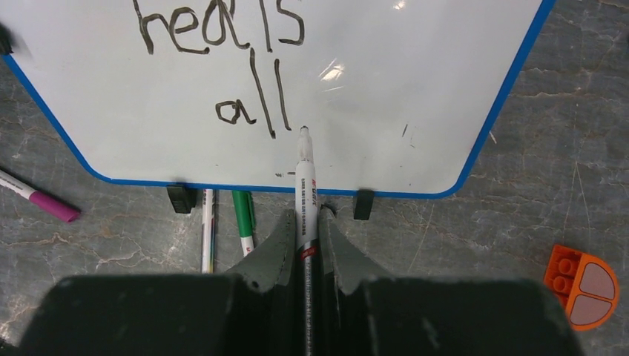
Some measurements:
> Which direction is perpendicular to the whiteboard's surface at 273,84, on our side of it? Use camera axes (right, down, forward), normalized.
x=-0.05, y=0.75, z=-0.66
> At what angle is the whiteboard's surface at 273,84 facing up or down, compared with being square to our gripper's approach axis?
2 degrees up.
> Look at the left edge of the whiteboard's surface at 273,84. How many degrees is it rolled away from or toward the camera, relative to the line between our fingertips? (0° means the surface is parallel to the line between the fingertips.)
3 degrees away.
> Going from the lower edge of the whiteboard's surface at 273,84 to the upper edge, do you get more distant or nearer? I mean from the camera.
Nearer.
